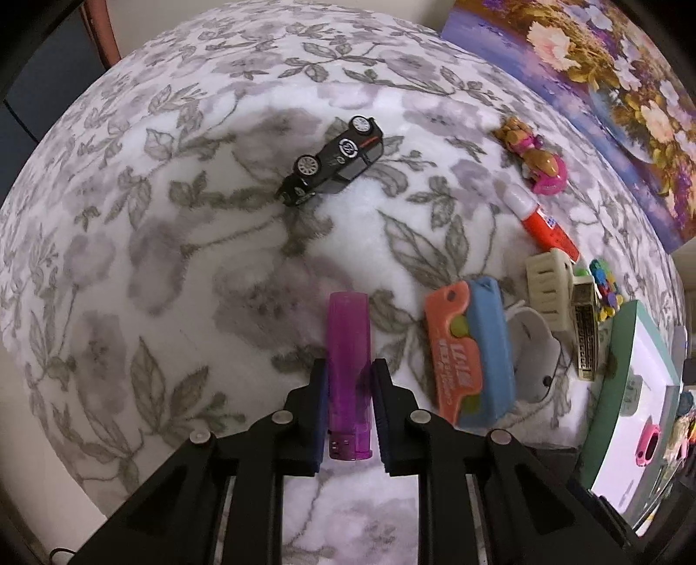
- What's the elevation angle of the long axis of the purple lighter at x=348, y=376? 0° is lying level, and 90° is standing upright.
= 3°
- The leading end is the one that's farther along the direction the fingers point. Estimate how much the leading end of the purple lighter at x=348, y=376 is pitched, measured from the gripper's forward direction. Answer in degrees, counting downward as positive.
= -59
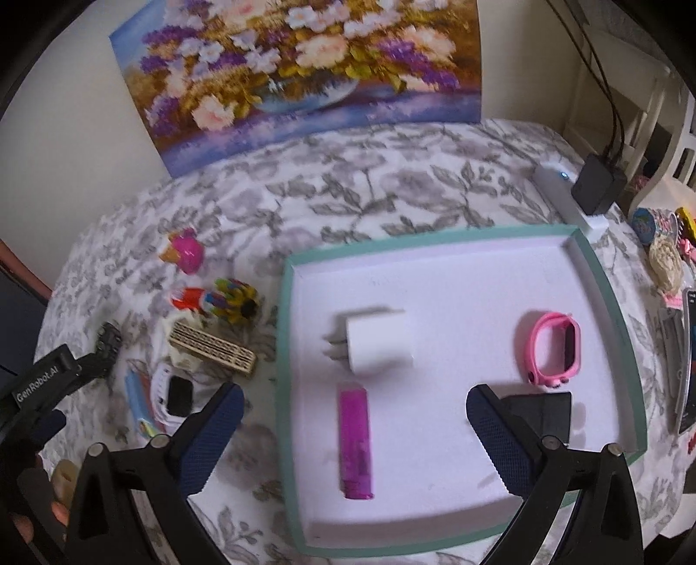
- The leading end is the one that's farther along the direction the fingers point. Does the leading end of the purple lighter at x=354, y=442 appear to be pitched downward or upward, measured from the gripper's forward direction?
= up
